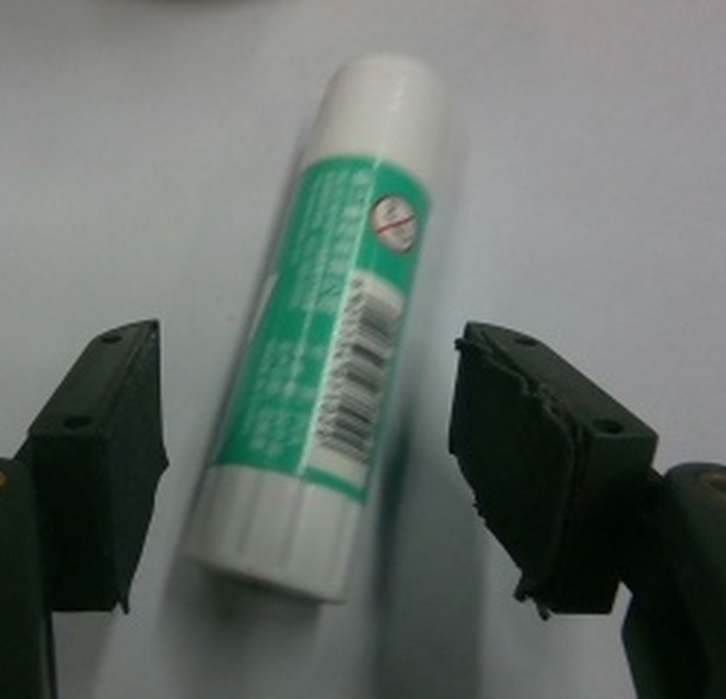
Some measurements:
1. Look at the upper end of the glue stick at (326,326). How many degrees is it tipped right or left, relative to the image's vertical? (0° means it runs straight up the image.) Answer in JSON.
{"direction": "right", "degrees": 13}
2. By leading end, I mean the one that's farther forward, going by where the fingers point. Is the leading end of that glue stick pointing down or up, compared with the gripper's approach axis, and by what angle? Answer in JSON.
{"direction": "up", "degrees": 52}
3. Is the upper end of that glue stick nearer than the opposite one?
no
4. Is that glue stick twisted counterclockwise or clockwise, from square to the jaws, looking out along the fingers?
clockwise
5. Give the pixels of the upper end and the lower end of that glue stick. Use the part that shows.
(391,54) and (265,584)
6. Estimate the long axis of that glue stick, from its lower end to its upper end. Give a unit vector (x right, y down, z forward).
(0.19, -0.91, 0.38)
